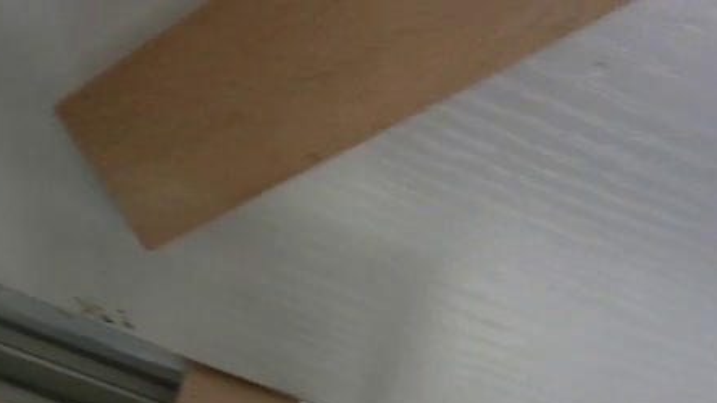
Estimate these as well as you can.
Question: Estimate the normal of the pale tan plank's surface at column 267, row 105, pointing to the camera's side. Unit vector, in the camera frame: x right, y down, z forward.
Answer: [0.04, 0.29, -0.96]

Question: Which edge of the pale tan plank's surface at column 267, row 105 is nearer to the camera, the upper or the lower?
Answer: upper

